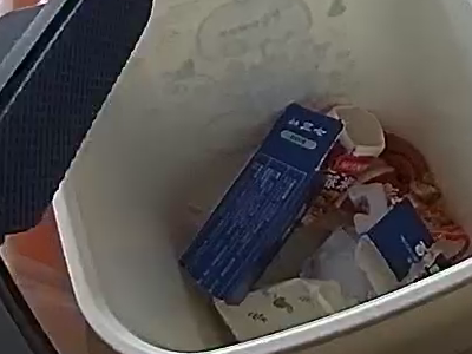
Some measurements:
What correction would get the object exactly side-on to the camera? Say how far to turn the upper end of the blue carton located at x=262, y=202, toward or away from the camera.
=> Turn it toward the camera by 7 deg.
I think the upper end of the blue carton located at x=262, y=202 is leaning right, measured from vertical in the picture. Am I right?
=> Yes.
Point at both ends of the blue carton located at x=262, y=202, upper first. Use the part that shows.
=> x=319, y=109 and x=205, y=293
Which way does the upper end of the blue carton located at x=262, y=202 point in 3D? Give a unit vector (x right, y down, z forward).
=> (0.52, -0.84, 0.14)
